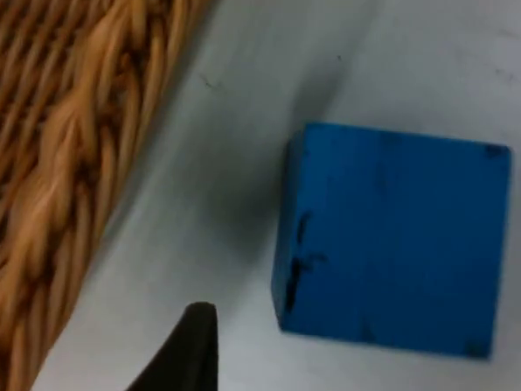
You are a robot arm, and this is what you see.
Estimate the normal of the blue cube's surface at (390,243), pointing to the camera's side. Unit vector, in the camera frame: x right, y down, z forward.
(0.03, -0.06, -1.00)
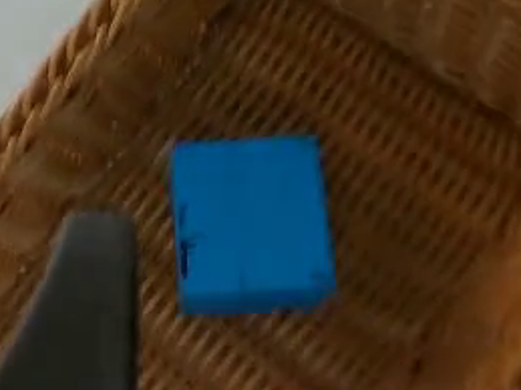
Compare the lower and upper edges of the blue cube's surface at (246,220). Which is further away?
the upper edge
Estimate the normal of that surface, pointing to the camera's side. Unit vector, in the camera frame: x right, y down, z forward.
(0.04, -0.18, -0.98)
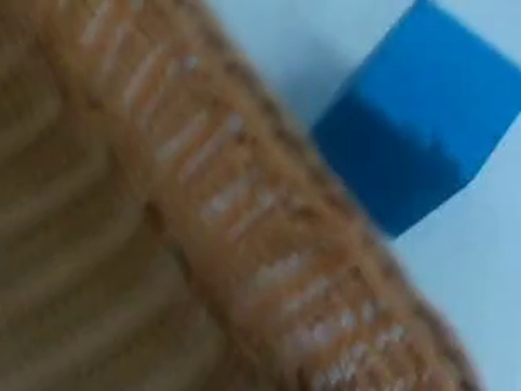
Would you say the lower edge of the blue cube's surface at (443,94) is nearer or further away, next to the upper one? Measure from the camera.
nearer
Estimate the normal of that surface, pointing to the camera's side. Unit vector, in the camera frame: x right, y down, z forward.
(0.36, -0.39, -0.85)
